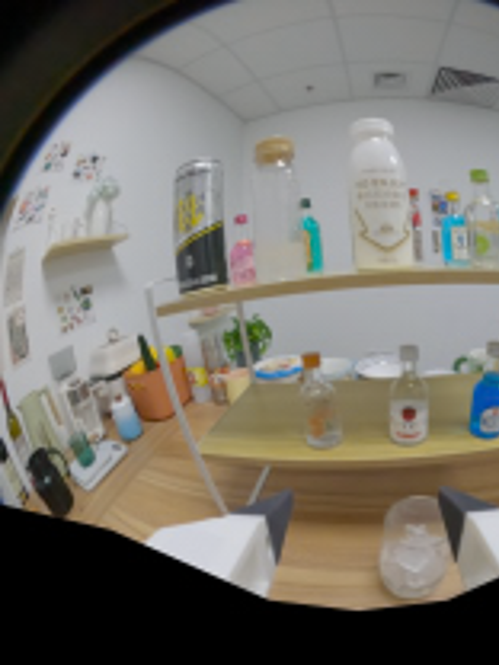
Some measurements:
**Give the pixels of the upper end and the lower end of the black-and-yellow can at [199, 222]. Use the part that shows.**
[200, 159] and [205, 287]

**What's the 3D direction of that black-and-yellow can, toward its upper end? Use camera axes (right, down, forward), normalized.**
(-0.19, -0.97, -0.16)

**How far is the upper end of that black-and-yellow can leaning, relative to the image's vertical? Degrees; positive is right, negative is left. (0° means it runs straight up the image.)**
-2

